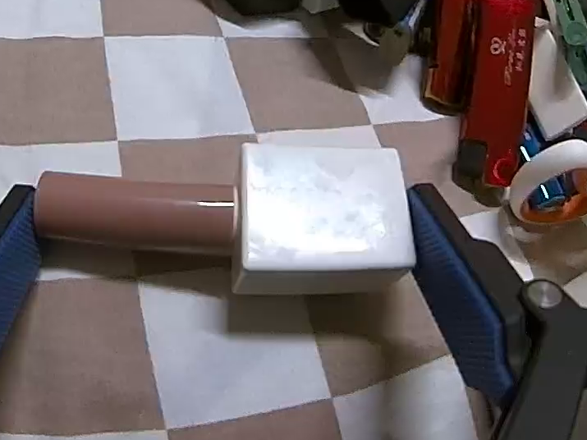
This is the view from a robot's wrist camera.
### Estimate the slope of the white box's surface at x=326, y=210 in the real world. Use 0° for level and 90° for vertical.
7°

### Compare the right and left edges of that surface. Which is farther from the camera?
Right

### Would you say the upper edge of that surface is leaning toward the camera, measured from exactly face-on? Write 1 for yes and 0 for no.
0

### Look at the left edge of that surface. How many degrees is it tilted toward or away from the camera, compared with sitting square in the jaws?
4° toward

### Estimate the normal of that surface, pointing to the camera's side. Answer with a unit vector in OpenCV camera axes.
[0.20, -0.38, -0.90]

